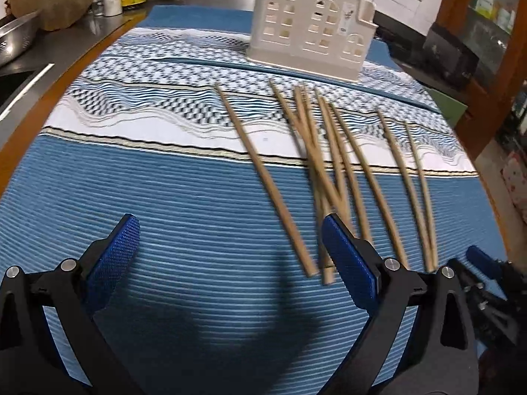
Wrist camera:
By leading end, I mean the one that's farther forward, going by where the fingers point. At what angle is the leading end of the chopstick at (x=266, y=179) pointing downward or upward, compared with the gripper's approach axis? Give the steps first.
Ends: upper (x=216, y=84); lower (x=314, y=275)
Axis, lower to upper (right, down, forward): (-0.40, -0.83, 0.40)
Fingers: (-0.14, -0.45, 0.88)
Result: upward by 35°
